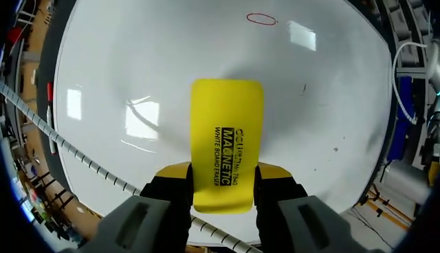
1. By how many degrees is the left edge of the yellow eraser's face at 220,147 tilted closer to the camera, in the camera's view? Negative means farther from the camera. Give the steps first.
Normal (right, down, forward): [0.02, 0.14, -0.99]
Result: 1
